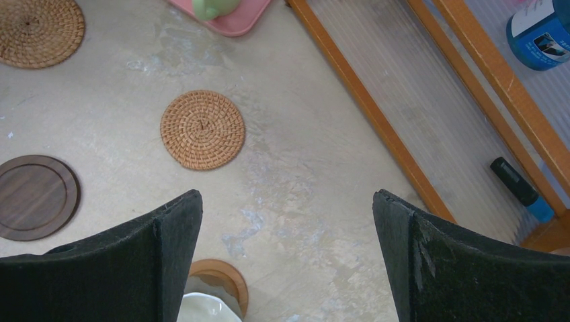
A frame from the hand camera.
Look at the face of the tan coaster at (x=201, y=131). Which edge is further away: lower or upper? the upper edge
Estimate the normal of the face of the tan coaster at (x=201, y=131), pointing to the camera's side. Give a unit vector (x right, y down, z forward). (0.17, -0.19, -0.97)
